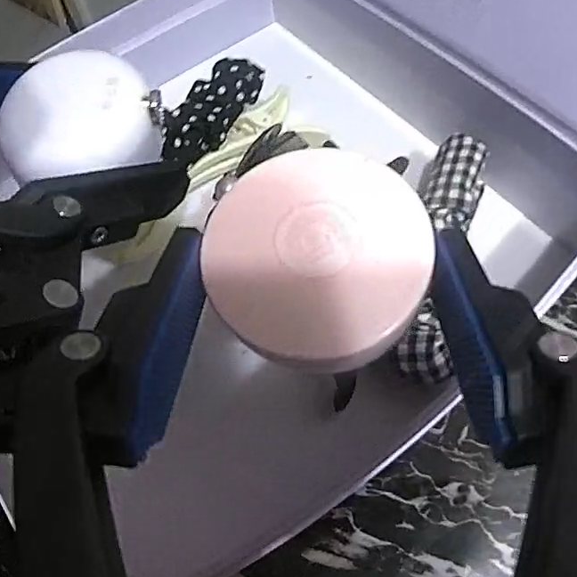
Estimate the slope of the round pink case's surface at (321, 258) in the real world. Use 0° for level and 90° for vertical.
4°.
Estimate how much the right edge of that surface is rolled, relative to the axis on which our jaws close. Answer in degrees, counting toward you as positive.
6
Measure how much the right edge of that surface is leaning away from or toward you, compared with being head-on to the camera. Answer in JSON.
{"direction": "toward", "degrees": 6}
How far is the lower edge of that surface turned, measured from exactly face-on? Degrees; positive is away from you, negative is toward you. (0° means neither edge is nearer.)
-22
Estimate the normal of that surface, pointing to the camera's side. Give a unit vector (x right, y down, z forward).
(-0.14, -0.33, -0.93)
